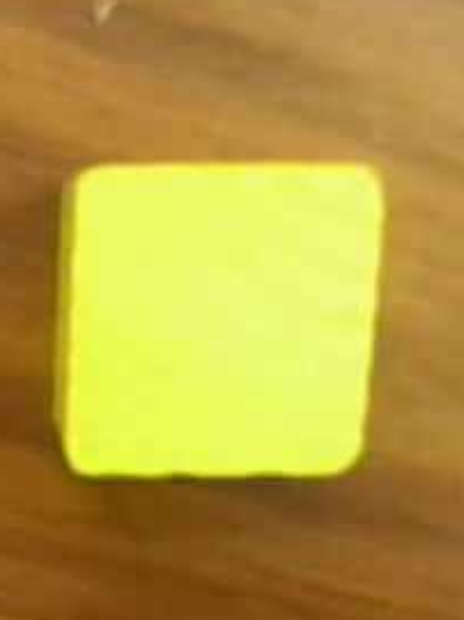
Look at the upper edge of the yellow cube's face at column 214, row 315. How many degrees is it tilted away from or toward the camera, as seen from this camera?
4 degrees toward the camera
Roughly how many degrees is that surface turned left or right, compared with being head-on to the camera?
7 degrees right
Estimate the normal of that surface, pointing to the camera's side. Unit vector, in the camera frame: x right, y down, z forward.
(0.14, 0.06, -0.99)
